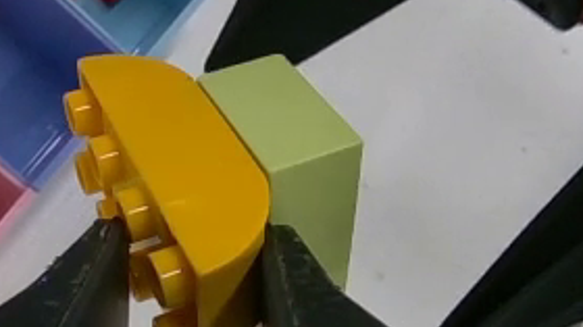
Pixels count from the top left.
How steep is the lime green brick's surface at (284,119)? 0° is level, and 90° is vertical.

46 degrees

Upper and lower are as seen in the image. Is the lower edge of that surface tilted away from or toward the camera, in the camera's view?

Toward

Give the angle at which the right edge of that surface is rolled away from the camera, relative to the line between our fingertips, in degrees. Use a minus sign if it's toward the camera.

0

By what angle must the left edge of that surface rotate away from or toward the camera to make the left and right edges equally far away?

Turn it 4 degrees away from the camera

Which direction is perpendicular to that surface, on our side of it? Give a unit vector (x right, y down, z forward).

x=0.05, y=-0.77, z=-0.64

